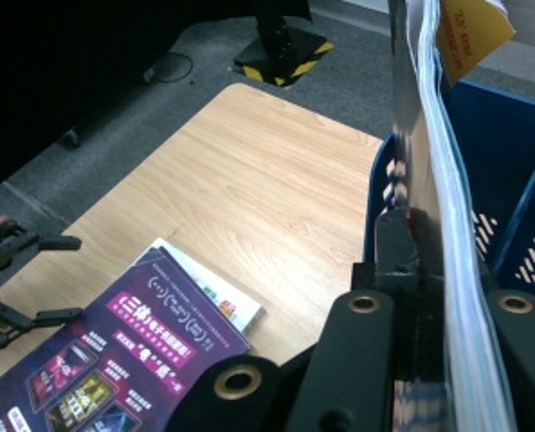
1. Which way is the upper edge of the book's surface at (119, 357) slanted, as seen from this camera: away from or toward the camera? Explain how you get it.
Normal (right, down, forward): x=-0.32, y=-0.51, z=-0.80
Result: Away.
